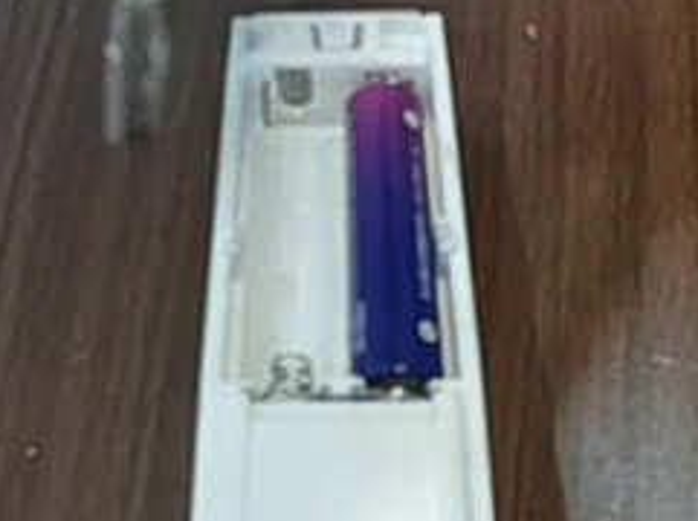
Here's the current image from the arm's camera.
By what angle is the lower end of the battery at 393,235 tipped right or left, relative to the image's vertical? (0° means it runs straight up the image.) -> 4° right.
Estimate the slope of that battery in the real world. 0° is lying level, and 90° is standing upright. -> 5°.
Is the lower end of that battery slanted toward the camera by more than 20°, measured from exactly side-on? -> Yes.
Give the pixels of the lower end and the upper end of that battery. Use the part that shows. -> 404,393 and 382,78
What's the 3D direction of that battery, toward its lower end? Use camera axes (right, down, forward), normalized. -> [0.03, 0.82, -0.57]
